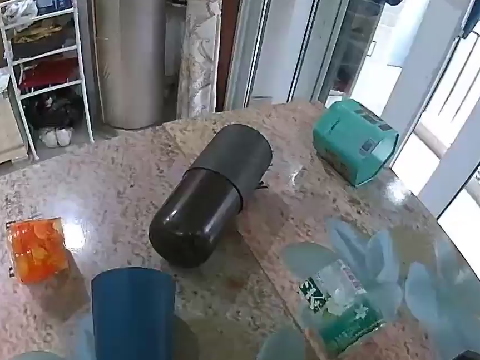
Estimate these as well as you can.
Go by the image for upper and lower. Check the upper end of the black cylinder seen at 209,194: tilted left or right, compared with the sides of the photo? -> Right
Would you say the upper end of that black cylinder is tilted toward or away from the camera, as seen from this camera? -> Away from the camera
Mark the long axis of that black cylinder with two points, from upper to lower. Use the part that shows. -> 253,128 and 167,261
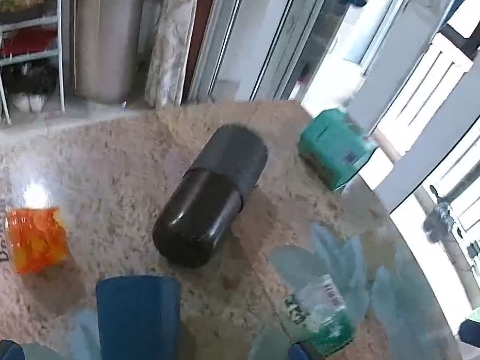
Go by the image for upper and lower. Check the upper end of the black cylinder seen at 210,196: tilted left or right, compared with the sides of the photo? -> Right
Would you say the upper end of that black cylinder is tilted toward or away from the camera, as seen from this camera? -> Away from the camera
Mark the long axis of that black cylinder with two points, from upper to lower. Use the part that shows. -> 253,132 and 167,259
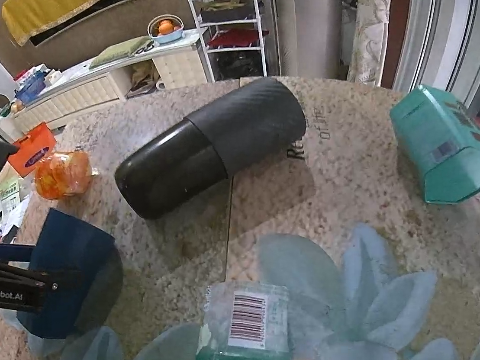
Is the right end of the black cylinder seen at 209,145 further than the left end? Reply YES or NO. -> YES
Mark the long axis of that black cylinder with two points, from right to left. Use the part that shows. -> 296,98 and 128,203
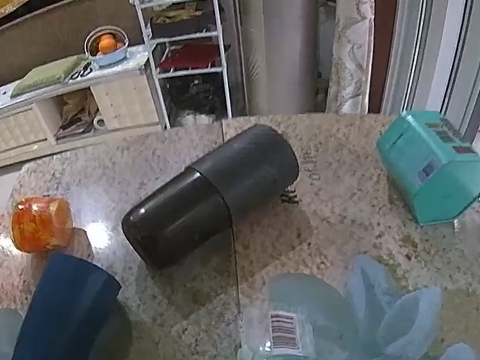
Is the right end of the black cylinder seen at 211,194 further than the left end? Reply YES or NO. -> YES
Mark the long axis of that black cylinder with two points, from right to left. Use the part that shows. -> 287,142 and 136,251
